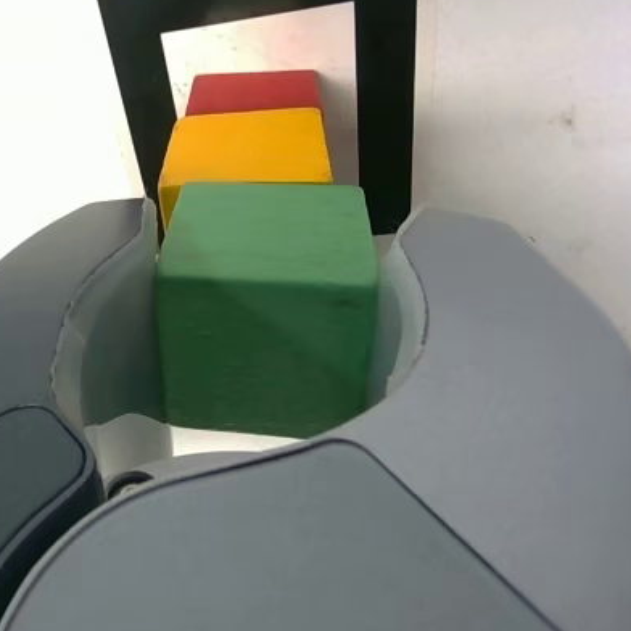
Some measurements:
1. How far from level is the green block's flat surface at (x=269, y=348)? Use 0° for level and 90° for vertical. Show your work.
Normal (right, down, forward): [-0.01, 0.50, -0.87]
Up: [0.05, 0.66, -0.75]
Result: 12 degrees
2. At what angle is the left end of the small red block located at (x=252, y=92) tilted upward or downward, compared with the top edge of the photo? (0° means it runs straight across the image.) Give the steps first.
Ends: left (x=185, y=96); right (x=321, y=88)
Result: downward by 3 degrees
